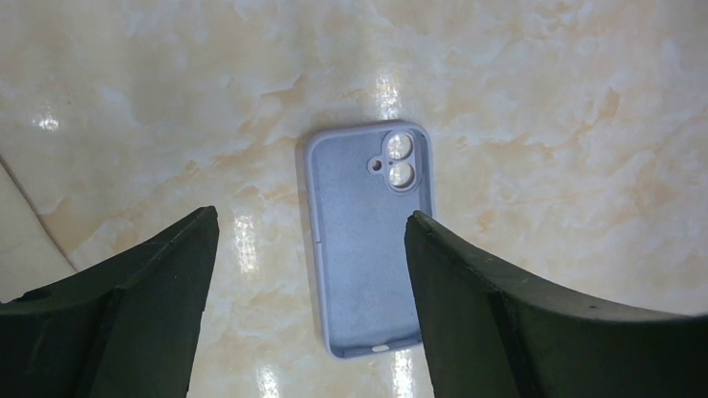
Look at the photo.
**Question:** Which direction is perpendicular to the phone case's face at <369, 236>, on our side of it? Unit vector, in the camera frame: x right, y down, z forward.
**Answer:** (0.27, 0.28, -0.92)

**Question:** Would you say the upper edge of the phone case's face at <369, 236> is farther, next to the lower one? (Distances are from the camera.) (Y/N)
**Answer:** N

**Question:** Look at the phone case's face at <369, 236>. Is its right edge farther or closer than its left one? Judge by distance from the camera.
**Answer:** Farther

